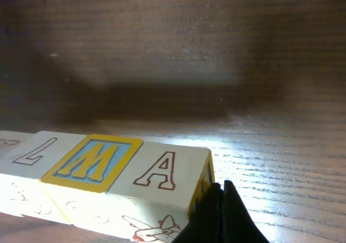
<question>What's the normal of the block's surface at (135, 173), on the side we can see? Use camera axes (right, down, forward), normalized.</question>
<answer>(-0.16, -0.81, -0.56)</answer>
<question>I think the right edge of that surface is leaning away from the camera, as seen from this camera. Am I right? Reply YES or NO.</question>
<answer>NO</answer>
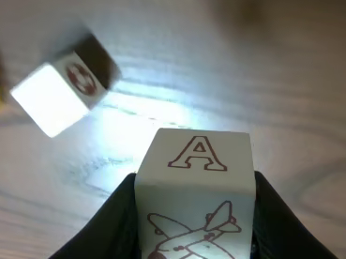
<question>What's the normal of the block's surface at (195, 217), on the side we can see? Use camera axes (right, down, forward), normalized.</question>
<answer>(-0.15, 0.37, -0.92)</answer>
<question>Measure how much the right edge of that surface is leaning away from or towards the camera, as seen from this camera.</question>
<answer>6° towards the camera</answer>
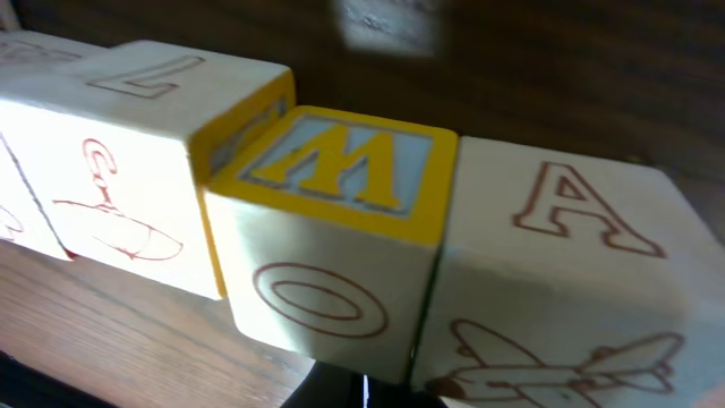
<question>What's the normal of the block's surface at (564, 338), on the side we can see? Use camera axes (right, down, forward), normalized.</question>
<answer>(-0.27, 0.52, -0.81)</answer>
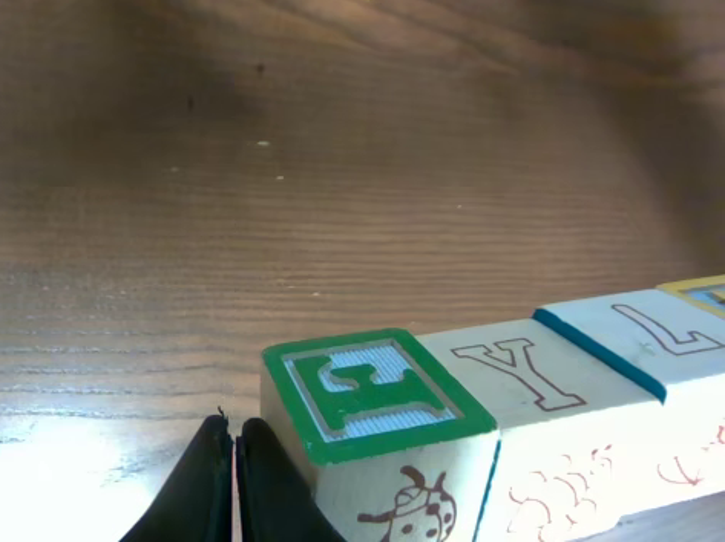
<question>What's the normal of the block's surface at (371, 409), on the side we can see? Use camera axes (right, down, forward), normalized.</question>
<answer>(0.15, -0.87, -0.47)</answer>
